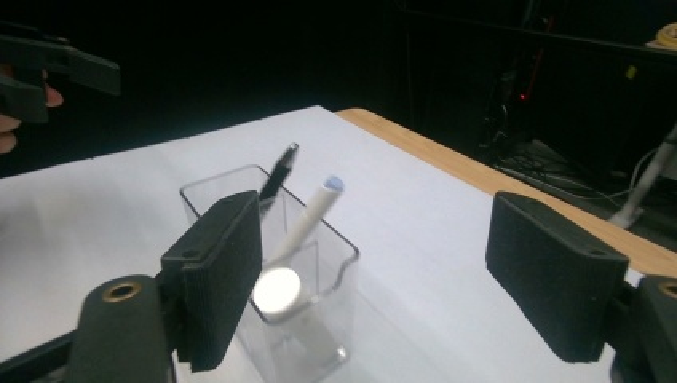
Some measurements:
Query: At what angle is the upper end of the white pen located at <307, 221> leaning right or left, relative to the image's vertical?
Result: right by 38 degrees
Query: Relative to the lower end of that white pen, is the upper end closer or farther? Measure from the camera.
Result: closer
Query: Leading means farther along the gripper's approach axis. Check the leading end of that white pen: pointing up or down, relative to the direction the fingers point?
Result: down
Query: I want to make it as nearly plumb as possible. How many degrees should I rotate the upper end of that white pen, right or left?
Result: turn it left by 29 degrees
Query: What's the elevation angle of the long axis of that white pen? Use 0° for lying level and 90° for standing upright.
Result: 60 degrees
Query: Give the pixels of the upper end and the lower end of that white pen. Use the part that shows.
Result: <340, 179> and <273, 265>
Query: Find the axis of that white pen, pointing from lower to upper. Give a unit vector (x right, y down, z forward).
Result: (0.52, -0.65, -0.55)
